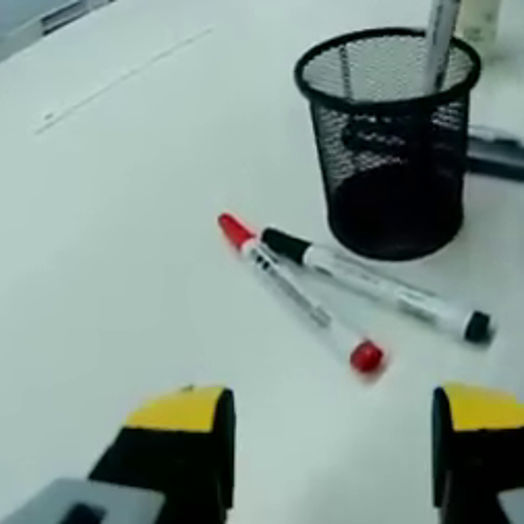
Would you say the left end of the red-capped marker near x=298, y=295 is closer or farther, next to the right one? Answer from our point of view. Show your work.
Ends: left x=219, y=217; right x=379, y=370
Axis, right to left (right, down, forward): (-0.55, -0.55, 0.63)
Result: Farther.
